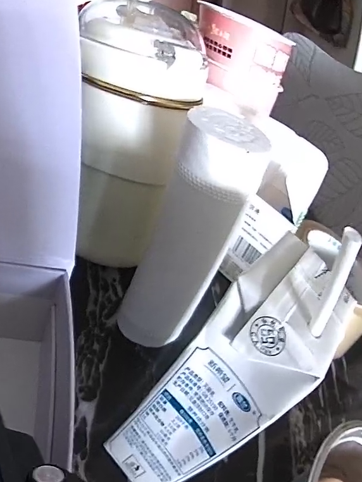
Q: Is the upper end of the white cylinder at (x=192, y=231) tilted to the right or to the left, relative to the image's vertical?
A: right
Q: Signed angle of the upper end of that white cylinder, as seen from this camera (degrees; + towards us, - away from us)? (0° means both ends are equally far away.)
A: 36
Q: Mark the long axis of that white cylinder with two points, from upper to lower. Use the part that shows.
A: (x=231, y=112) and (x=139, y=345)
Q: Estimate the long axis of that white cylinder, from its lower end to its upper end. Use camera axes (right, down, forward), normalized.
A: x=0.34, y=-0.75, z=-0.57
